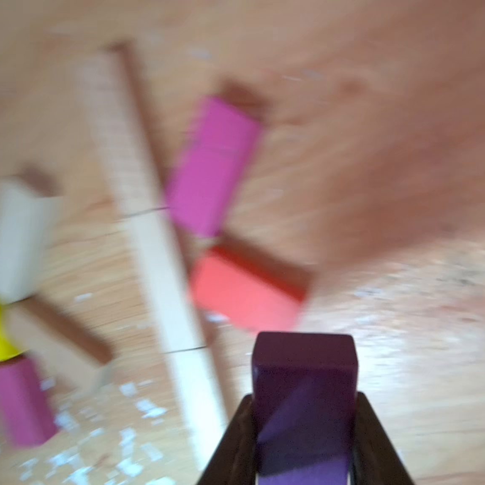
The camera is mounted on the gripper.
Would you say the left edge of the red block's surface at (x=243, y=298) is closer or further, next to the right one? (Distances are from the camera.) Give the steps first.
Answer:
Normal (right, down, forward): x=-0.42, y=0.16, z=-0.89
Result: further
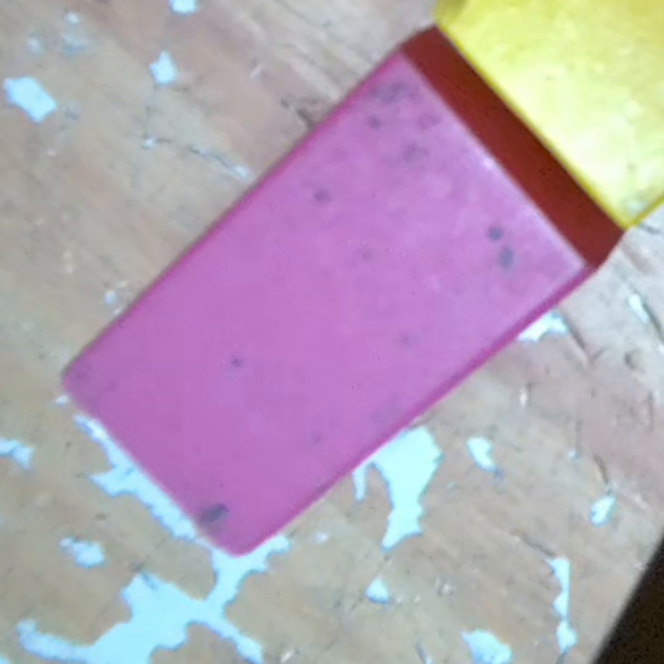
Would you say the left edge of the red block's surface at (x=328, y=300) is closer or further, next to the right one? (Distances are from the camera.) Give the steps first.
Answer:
Normal (right, down, forward): x=-0.57, y=0.52, z=-0.64
Result: further
